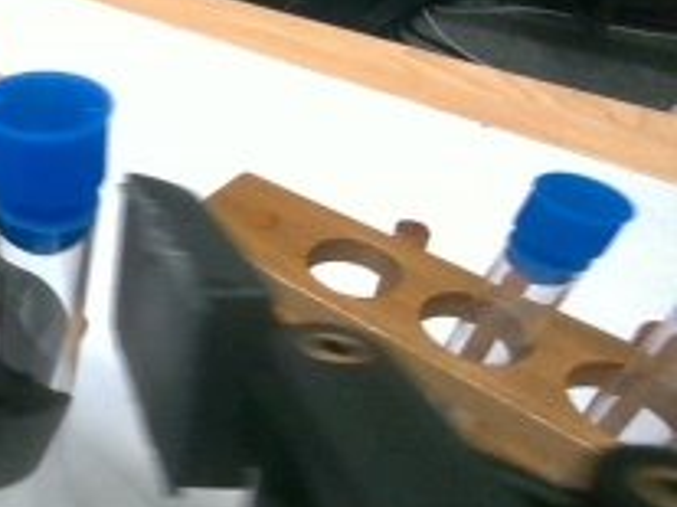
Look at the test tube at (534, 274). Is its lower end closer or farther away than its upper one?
Farther away

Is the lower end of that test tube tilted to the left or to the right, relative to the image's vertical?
Left

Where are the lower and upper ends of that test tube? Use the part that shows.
(481, 365) and (591, 178)

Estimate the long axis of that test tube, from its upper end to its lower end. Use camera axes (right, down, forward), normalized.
[-0.22, 0.71, 0.67]

